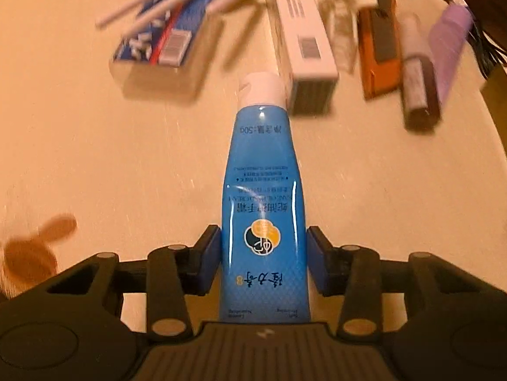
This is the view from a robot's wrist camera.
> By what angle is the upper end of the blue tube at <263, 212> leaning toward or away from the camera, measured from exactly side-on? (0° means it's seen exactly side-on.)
21 deg away.
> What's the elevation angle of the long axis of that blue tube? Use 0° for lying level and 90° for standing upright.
2 deg.
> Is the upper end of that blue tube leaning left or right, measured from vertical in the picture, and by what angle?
0 deg.
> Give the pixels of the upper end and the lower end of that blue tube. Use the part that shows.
<262, 99> and <263, 324>
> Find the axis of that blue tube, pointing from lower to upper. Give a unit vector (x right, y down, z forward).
[0.01, -0.93, 0.37]
